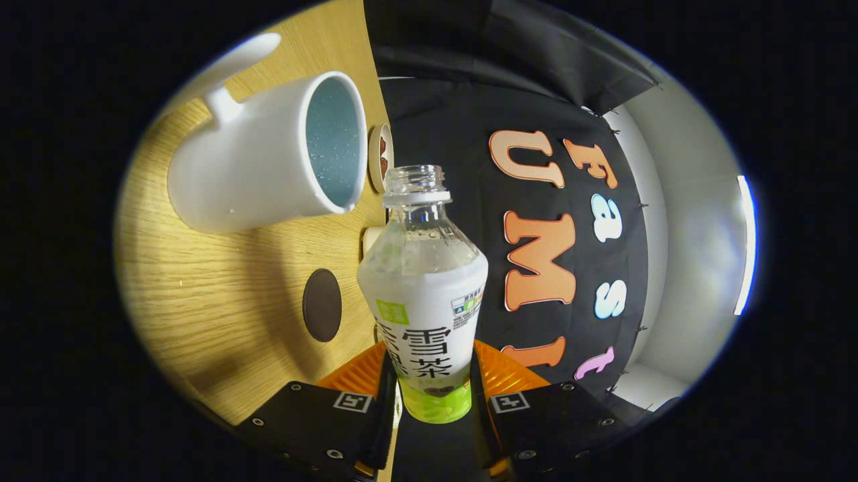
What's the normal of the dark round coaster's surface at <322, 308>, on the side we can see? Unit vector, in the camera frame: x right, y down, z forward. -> [0.99, -0.05, -0.09]
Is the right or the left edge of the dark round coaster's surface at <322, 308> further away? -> Right
